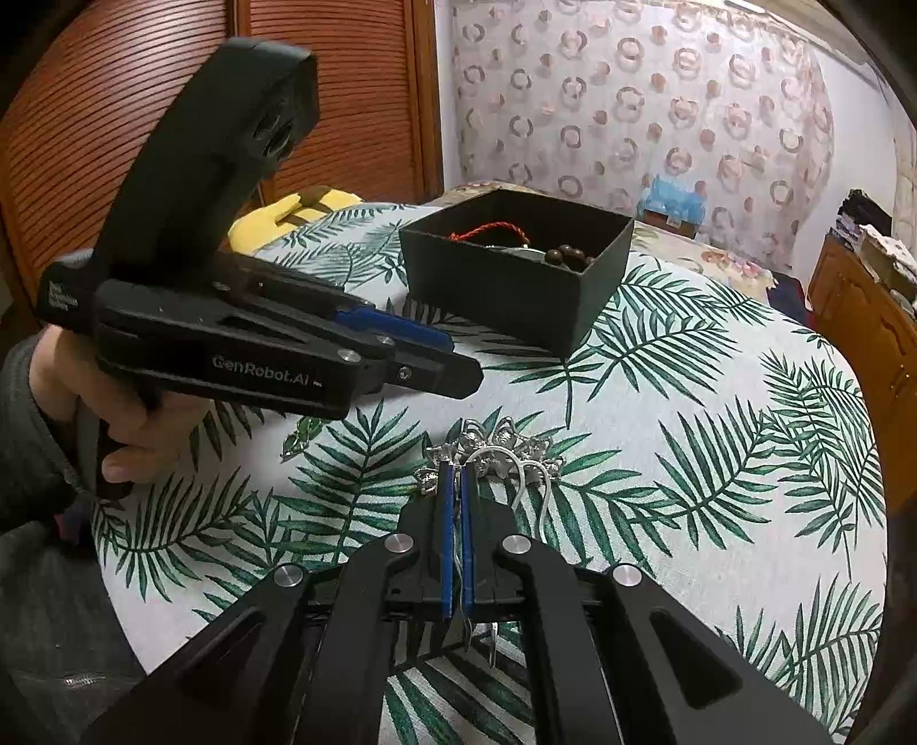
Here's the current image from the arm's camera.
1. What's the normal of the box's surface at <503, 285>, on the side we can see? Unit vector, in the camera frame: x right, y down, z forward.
x=-0.60, y=0.59, z=-0.54
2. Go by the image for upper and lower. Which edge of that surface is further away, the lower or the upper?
Lower
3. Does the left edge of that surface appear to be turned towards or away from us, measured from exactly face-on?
Away
